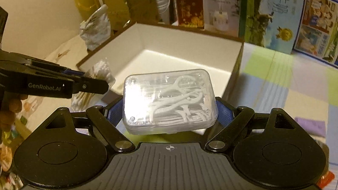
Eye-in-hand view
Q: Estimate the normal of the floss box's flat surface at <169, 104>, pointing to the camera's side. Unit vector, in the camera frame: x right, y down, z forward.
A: (-0.06, -0.47, -0.88)
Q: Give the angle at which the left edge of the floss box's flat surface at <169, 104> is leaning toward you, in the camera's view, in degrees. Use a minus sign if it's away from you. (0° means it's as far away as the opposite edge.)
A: -4
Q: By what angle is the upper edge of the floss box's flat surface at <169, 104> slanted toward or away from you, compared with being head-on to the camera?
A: 24 degrees away
